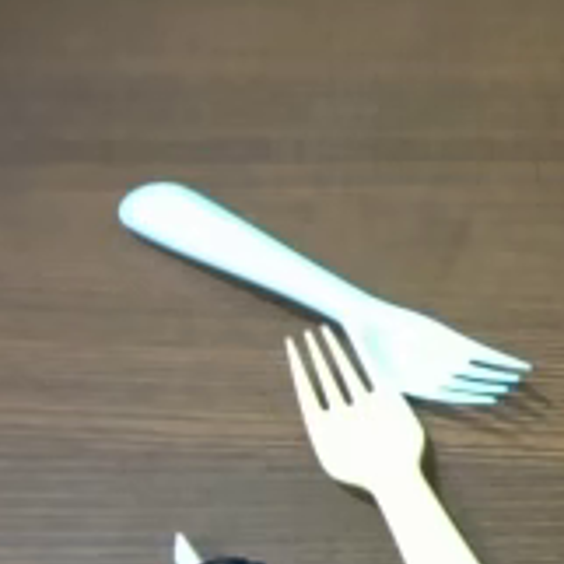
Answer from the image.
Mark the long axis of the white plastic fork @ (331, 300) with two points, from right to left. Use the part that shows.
(509, 402) and (133, 186)

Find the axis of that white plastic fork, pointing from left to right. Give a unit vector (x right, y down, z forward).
[0.63, 0.40, -0.66]

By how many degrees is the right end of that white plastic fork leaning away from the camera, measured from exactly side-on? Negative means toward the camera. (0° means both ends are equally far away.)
-41

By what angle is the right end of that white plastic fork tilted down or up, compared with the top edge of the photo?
Down by 30 degrees.

